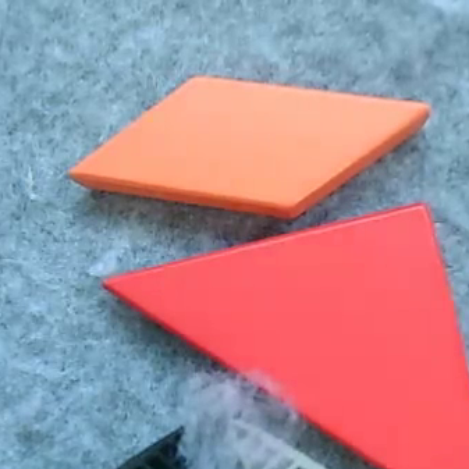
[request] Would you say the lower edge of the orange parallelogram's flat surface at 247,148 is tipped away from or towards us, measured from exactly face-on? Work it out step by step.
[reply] Normal (right, down, forward): [-0.16, -0.28, -0.95]
Result: towards
